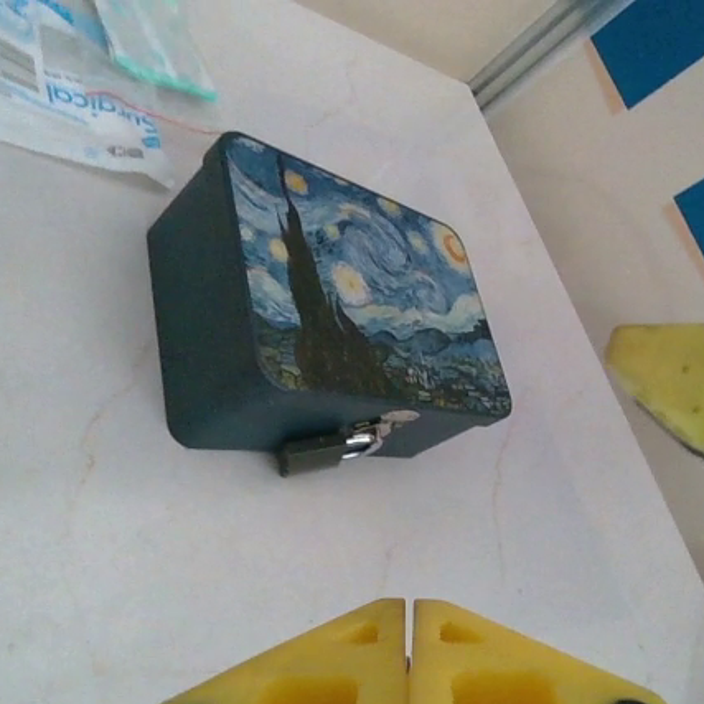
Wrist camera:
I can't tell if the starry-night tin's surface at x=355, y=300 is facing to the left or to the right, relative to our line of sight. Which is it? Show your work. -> Normal (right, down, forward): [0.65, -0.42, -0.63]
Result: To the right
